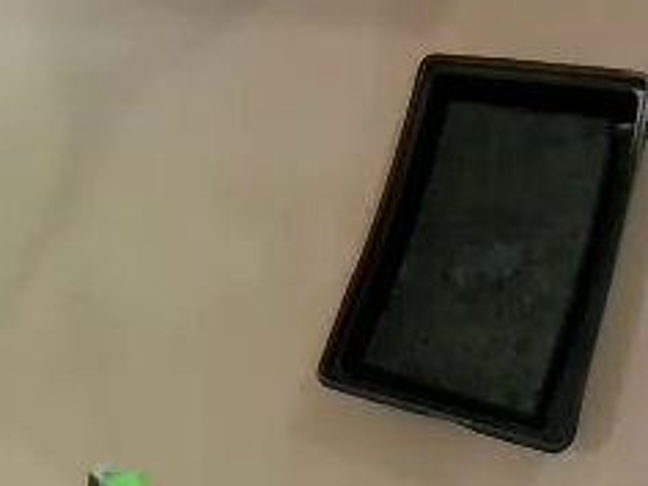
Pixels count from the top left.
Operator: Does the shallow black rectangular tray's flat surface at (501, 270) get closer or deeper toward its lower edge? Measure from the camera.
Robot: closer
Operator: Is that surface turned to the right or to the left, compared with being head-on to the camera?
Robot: to the left
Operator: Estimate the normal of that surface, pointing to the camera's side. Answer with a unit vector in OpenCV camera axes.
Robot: (-0.35, -0.44, -0.83)
